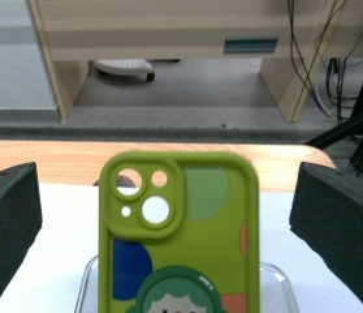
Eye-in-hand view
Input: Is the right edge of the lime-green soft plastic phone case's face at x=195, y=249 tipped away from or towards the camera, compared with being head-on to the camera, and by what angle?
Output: 5 degrees away
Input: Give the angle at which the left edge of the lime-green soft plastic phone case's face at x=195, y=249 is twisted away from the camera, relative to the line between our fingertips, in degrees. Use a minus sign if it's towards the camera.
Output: 6
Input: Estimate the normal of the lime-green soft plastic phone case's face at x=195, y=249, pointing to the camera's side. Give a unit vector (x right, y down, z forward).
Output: [0.05, -0.13, -0.99]
